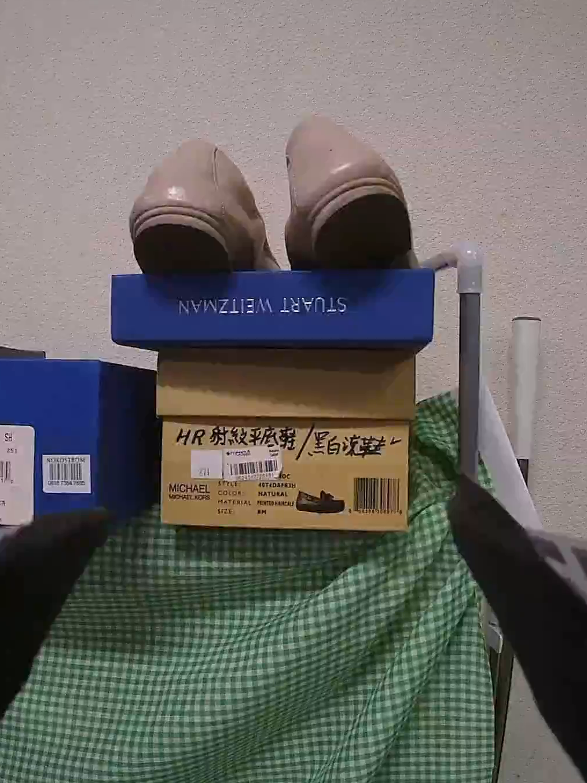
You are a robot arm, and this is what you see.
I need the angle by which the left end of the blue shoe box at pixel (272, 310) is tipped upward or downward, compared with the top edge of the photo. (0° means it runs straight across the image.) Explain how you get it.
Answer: Ends: left (110, 313); right (433, 309)
Result: down by 1°
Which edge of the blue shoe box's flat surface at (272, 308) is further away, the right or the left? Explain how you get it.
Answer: Normal (right, down, forward): x=-0.13, y=0.14, z=-0.98
Result: left
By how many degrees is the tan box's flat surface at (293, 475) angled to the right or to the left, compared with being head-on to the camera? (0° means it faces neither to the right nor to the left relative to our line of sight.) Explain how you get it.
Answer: Normal (right, down, forward): x=-0.02, y=0.03, z=-1.00
Result: left by 1°
